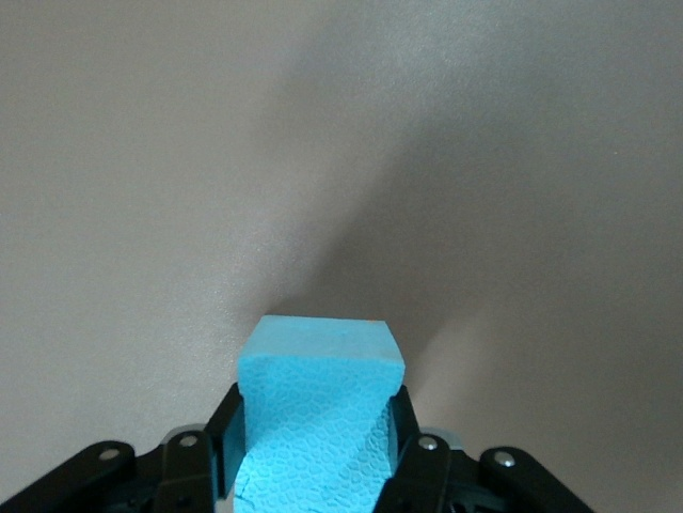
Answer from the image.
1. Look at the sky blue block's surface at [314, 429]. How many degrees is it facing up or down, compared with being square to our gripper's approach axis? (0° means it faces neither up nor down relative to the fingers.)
1 degree down
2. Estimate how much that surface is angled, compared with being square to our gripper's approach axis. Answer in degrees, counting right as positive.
2
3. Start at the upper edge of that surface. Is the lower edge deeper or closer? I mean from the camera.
Deeper
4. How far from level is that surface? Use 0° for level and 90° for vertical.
4 degrees
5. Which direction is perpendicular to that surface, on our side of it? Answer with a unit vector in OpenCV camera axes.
(0.02, 0.10, -0.99)
